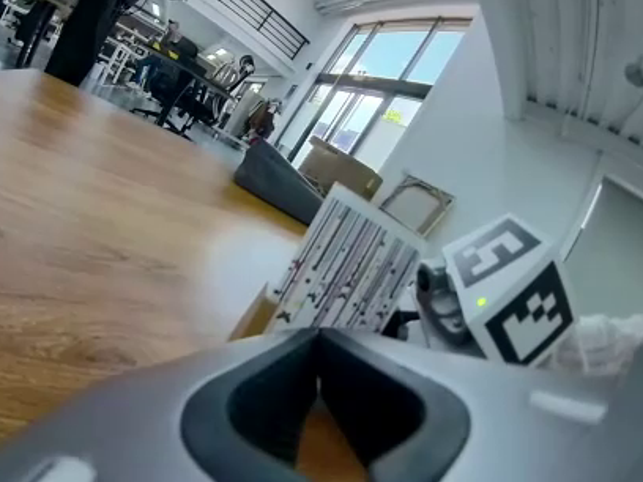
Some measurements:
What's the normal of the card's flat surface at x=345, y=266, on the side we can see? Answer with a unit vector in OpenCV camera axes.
x=0.00, y=0.02, z=-1.00
